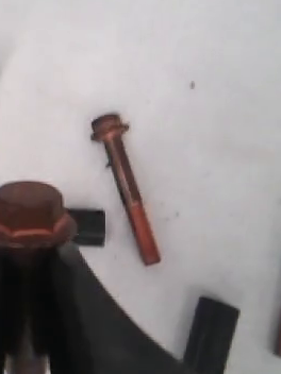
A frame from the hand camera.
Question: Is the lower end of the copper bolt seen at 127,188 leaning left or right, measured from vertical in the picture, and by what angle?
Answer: Right by 18 deg.

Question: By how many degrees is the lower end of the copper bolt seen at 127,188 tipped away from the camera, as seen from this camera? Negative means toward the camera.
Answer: -7

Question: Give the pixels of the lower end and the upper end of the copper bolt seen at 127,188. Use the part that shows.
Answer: 153,264 and 103,115

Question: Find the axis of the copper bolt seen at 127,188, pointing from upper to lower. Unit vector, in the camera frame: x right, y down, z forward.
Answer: (0.30, 0.95, -0.12)

